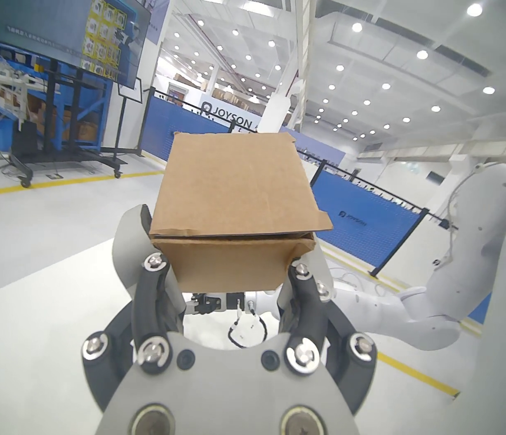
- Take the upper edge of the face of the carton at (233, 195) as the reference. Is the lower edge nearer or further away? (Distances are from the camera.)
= Nearer.
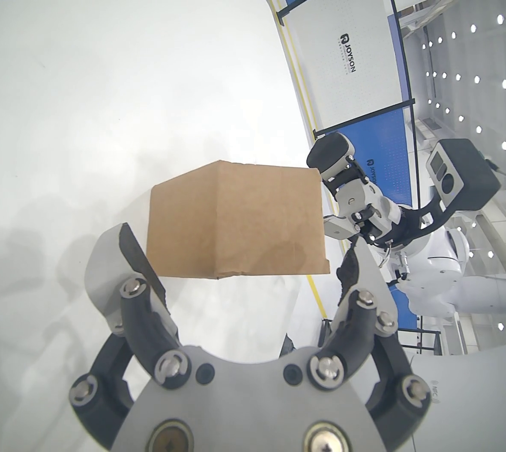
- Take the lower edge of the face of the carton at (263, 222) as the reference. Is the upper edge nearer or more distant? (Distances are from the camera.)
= More distant.
